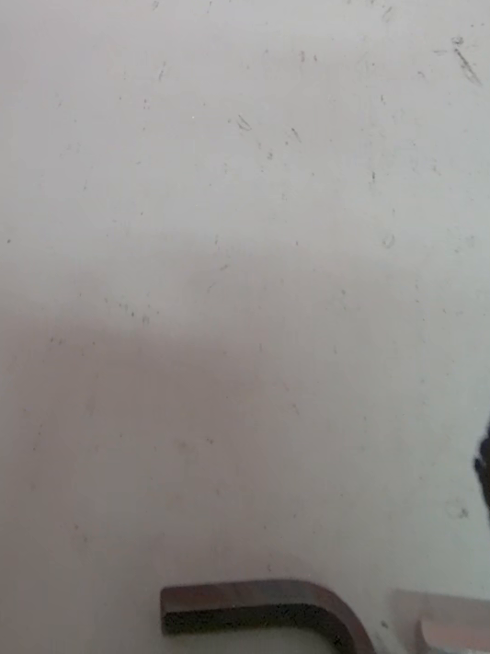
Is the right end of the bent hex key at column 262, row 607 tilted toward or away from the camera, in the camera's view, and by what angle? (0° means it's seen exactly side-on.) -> 6 deg away
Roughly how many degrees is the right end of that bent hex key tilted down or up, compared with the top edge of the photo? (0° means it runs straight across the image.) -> 0 deg
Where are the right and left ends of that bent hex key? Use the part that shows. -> column 368, row 607 and column 160, row 608
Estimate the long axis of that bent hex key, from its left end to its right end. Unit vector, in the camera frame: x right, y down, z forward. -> (0.99, -0.03, 0.10)
